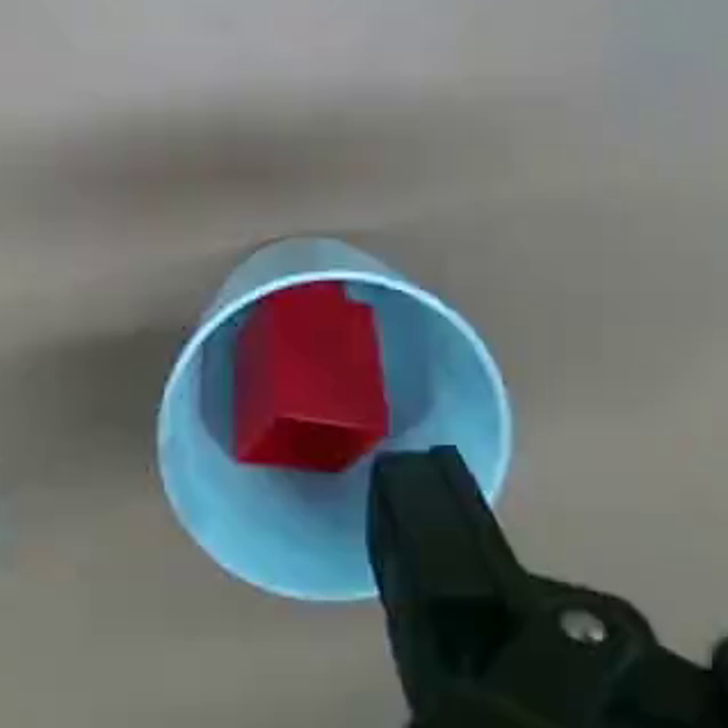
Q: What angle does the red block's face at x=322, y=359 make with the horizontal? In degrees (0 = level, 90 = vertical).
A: 46°
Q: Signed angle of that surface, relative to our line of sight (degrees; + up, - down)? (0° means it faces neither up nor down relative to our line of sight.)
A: 26
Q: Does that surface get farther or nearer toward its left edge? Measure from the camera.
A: nearer
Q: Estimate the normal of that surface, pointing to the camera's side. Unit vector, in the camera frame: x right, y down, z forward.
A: [0.30, -0.41, -0.86]
